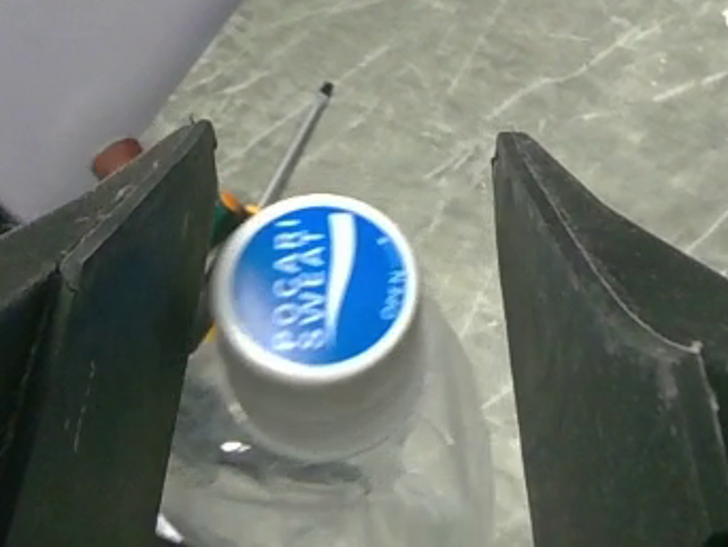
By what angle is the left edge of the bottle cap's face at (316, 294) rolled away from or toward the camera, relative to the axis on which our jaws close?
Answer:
3 degrees away.
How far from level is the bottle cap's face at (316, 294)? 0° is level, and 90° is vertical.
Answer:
21 degrees.
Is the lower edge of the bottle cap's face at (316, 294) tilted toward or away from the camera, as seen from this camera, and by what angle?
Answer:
24 degrees toward.
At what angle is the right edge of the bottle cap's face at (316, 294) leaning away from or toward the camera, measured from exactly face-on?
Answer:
7 degrees toward.
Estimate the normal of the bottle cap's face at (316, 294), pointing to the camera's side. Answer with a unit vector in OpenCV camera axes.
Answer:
[-0.07, -0.43, -0.90]
